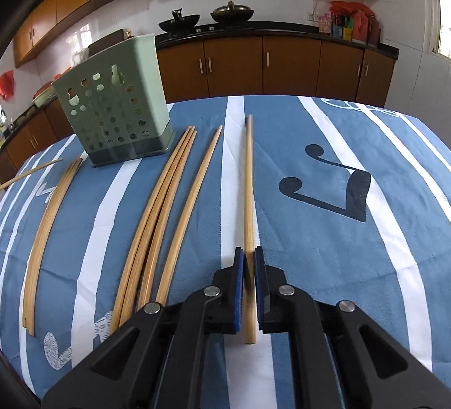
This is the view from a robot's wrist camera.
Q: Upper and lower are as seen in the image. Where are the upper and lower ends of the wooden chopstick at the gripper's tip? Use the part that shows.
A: (x=248, y=115) and (x=249, y=344)
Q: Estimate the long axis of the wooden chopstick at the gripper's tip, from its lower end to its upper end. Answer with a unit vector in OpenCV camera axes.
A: [0.07, -0.79, 0.61]
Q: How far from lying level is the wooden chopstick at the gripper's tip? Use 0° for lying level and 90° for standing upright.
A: 1°.
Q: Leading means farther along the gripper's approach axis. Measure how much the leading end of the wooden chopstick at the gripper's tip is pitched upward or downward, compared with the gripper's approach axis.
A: 37° up.
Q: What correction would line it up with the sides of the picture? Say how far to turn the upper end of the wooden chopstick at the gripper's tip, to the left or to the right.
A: 0°.
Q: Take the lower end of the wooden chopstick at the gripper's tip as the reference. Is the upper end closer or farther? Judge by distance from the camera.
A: Farther.
